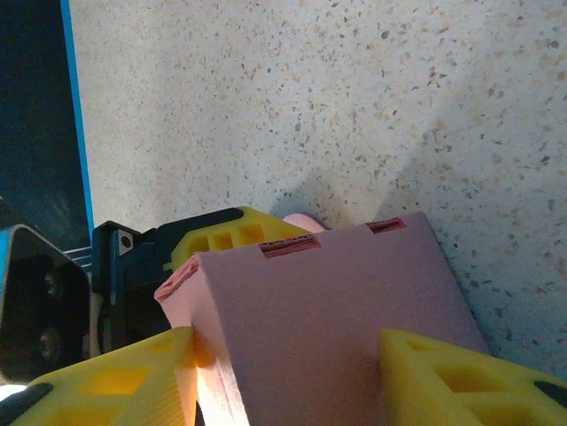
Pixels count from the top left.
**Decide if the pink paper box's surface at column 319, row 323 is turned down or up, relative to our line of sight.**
up

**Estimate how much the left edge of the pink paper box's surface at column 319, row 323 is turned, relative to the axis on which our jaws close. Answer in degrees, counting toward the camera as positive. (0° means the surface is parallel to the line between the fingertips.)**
31

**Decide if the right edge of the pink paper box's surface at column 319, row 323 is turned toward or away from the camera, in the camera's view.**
away

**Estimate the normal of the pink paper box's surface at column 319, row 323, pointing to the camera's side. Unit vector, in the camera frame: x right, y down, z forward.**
x=0.50, y=-0.44, z=-0.75

